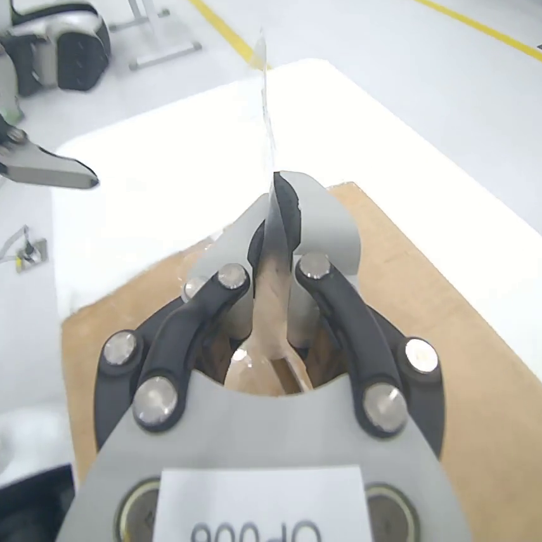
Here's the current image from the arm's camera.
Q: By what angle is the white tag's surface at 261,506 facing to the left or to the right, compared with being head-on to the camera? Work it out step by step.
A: Normal (right, down, forward): [0.00, -0.69, -0.72]
Result: Left by 1°
